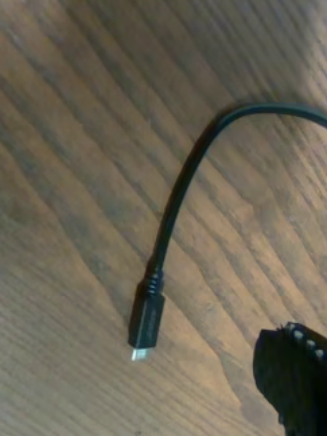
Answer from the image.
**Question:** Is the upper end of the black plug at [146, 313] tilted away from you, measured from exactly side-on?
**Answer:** nope

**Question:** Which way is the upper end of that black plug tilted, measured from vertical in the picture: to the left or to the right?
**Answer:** right

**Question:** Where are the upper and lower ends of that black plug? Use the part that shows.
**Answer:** [154, 268] and [138, 361]

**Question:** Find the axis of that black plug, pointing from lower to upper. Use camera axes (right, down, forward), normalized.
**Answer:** [0.17, -0.97, -0.17]

